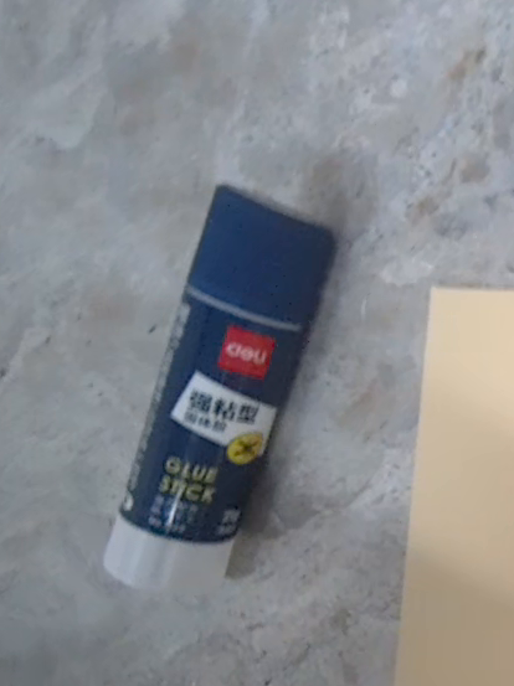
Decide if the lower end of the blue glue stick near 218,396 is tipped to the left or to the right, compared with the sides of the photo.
left
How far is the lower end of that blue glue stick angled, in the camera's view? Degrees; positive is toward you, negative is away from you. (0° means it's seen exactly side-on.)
-15
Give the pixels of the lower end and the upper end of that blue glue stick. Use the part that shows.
157,590 and 278,208
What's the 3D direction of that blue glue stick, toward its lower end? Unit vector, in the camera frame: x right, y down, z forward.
[-0.31, 0.93, 0.19]
